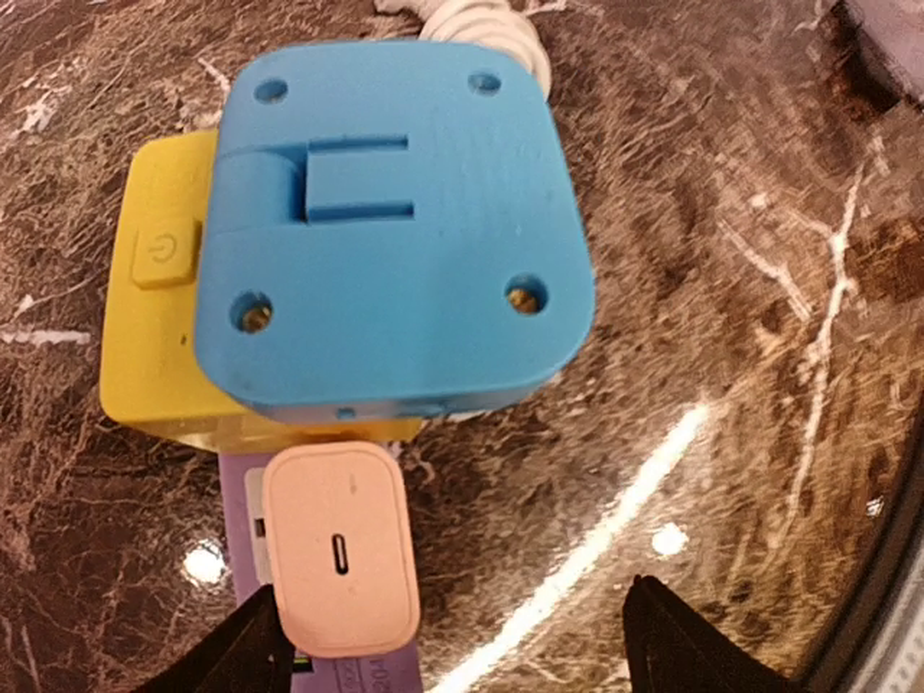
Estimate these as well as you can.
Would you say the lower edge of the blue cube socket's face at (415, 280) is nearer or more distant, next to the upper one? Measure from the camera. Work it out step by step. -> Normal (right, down, forward): [0.10, -0.27, -0.96]
Result: Nearer
